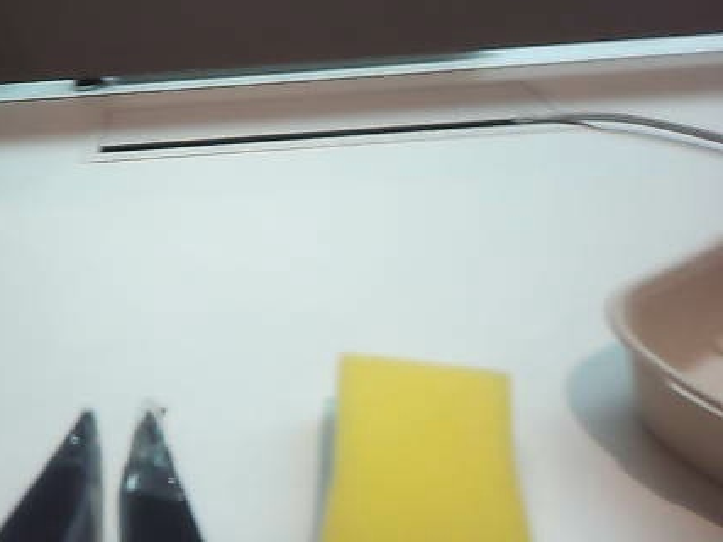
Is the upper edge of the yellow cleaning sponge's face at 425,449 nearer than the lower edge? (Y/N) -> N
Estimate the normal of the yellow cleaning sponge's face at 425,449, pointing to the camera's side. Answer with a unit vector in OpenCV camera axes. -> (0.01, -0.84, -0.54)
